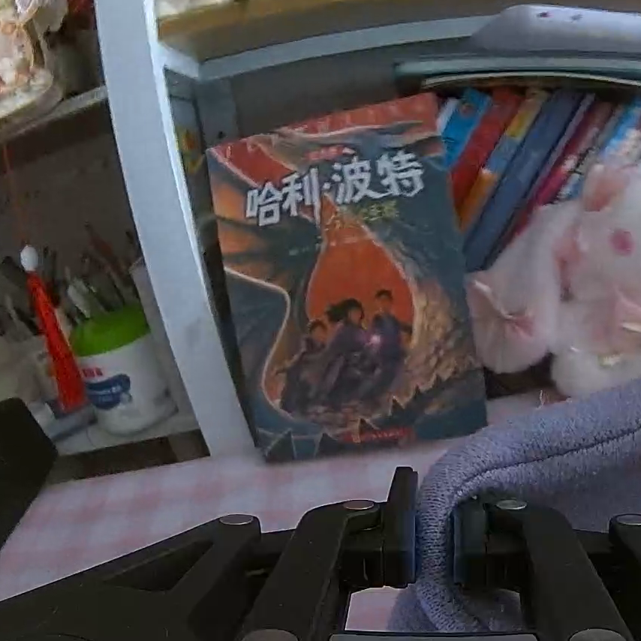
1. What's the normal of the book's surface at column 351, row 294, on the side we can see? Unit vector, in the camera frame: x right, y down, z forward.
(-0.29, 0.10, -0.95)
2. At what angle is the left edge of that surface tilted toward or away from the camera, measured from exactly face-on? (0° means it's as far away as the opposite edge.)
away from the camera by 13°
